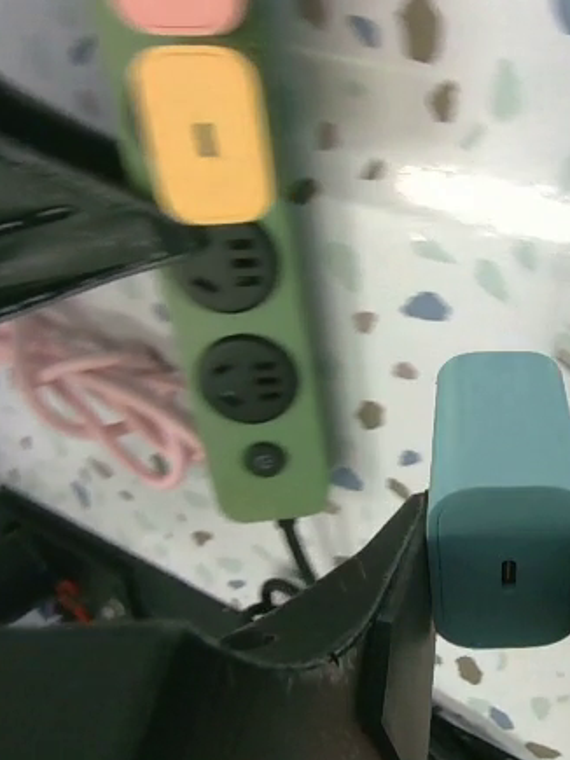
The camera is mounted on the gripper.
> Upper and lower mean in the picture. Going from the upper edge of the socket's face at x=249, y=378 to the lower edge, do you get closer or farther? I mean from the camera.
Farther
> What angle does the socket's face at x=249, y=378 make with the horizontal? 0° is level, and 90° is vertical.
40°
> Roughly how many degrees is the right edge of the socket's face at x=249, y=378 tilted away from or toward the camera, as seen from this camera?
Toward by 5°
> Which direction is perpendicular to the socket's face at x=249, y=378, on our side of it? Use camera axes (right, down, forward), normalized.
(-0.03, 0.43, -0.90)
